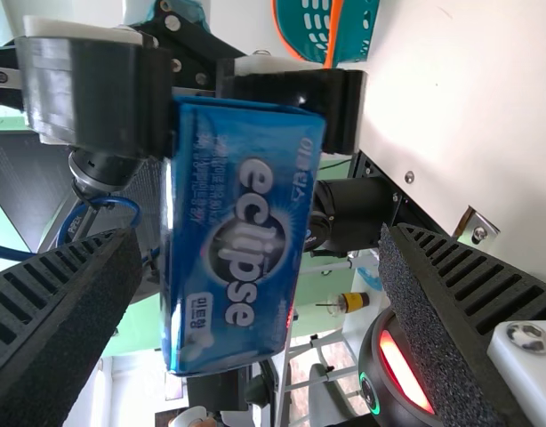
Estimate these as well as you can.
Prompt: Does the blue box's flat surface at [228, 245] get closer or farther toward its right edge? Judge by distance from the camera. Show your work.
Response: Normal (right, down, forward): [0.35, 0.32, -0.88]
Result: farther

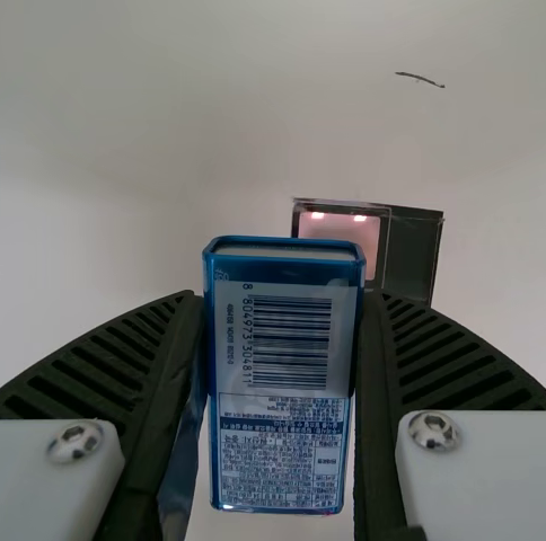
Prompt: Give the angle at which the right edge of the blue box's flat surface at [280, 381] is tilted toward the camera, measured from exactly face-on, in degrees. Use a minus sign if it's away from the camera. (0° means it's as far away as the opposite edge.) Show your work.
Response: Normal (right, down, forward): [-0.08, 0.23, -0.97]
Result: 4

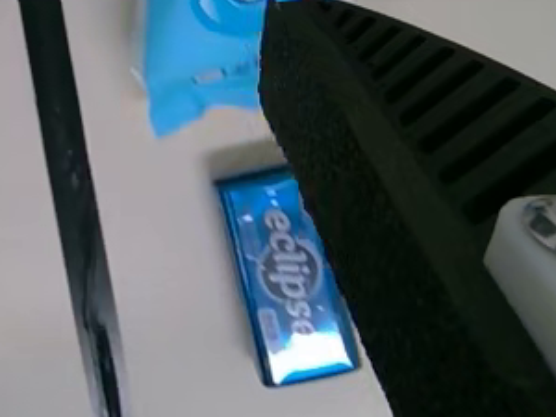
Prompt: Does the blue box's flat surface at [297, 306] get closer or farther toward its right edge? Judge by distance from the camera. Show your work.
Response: Normal (right, down, forward): [0.20, 0.20, -0.96]
Result: farther

